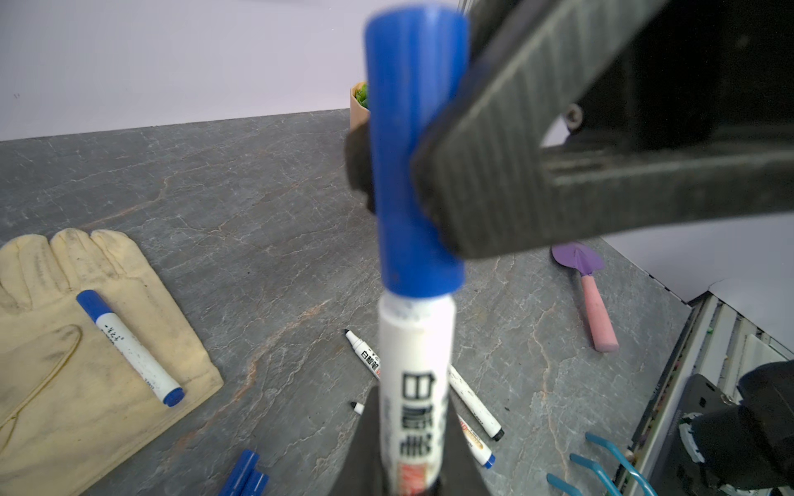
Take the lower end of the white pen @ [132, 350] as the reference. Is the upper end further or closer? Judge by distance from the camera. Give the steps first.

Ends: upper [81, 291]; lower [178, 402]
Axis, lower to upper (right, down, forward): (-0.81, -0.53, 0.26)
Result: further

